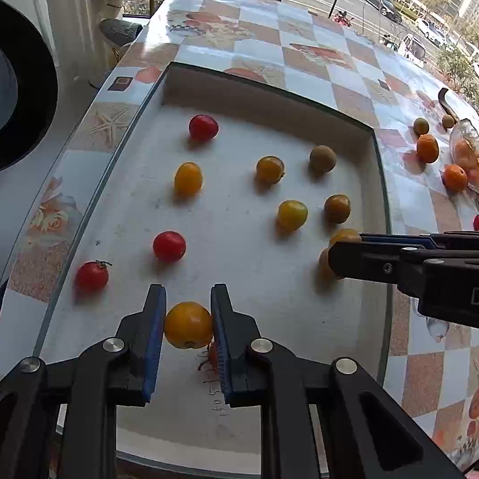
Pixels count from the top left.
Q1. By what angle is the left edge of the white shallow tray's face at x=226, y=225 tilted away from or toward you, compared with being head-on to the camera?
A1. 12 degrees toward

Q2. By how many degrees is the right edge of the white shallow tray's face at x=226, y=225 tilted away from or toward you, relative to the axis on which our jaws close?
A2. 3 degrees away

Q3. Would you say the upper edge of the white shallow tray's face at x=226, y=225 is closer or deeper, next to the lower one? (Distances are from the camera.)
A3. deeper

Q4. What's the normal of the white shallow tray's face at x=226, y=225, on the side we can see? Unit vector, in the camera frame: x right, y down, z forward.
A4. [0.24, -0.35, -0.90]

